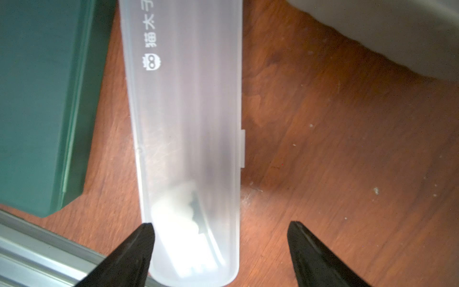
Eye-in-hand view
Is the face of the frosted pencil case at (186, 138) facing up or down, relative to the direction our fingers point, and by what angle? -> 15° up
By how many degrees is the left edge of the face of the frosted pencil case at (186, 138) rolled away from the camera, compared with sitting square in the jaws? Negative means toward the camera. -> -1
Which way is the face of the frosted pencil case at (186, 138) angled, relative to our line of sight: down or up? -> down
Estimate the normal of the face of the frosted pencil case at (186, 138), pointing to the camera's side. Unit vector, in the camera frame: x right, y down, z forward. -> (0.04, 0.20, -0.98)
